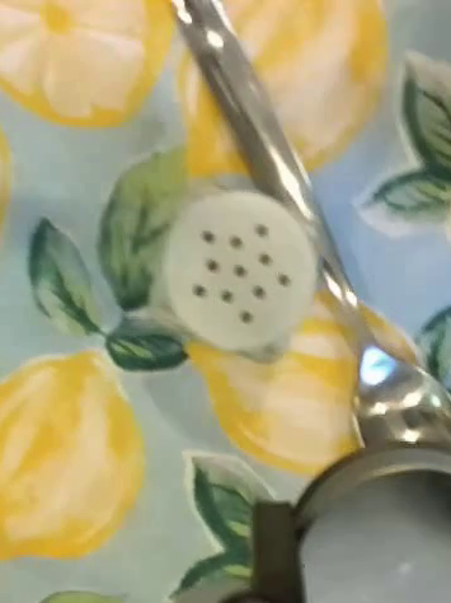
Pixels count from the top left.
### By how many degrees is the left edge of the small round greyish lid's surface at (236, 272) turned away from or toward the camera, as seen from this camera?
3 degrees toward

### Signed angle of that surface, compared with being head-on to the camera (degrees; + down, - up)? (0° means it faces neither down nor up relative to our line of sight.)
1

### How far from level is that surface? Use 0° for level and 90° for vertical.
2 degrees

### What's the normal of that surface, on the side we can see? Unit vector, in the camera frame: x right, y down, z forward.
x=0.05, y=0.04, z=-1.00

